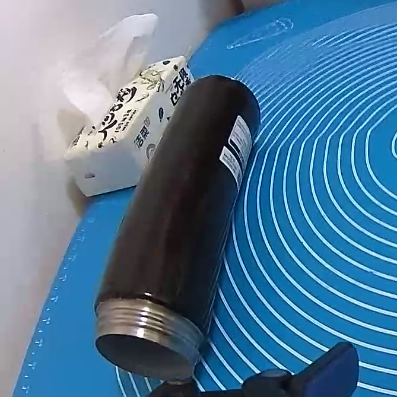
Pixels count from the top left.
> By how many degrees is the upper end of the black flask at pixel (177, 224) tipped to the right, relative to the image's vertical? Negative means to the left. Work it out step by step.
Ends: upper (234, 80); lower (143, 375)
Result: 17
